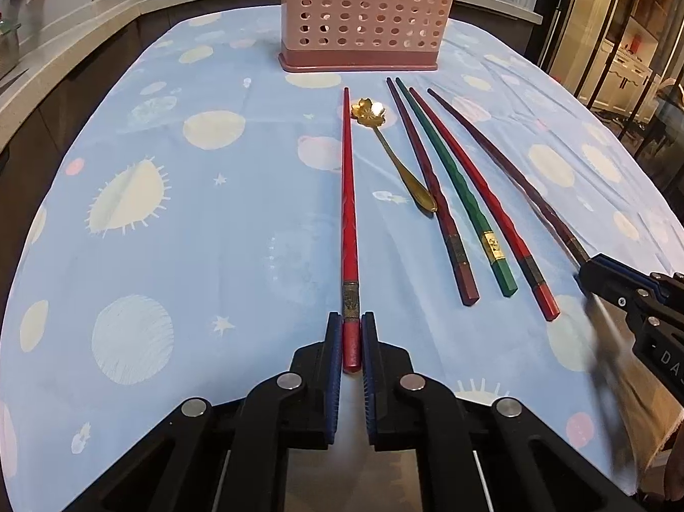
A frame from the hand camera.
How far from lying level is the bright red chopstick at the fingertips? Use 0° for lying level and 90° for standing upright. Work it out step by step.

Ends: upper x=346, y=87; lower x=352, y=373
Axis, lower to upper (right, down, forward): (0.00, -0.83, 0.56)
Up: (0.07, -0.54, -0.84)
Result: 1°

